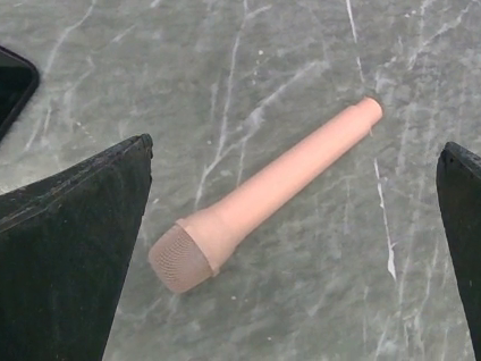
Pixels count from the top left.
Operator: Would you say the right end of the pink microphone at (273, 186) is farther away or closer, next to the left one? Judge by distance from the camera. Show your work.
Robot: Ends: right (377, 102); left (159, 278)
Axis, left to right (right, down, forward): x=0.75, y=-0.57, z=0.34
Result: Farther away.
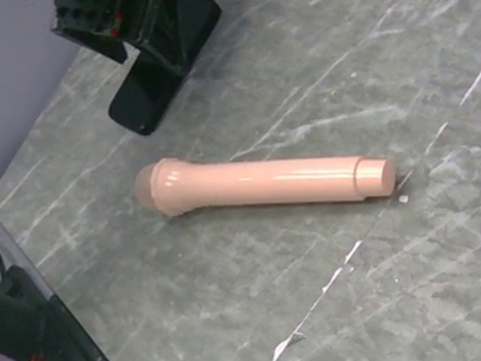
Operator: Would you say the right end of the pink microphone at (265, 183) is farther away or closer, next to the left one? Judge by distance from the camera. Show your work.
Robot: Ends: right (394, 177); left (135, 189)
Axis, left to right (right, down, forward): x=0.82, y=-0.04, z=-0.57
Result: Closer.
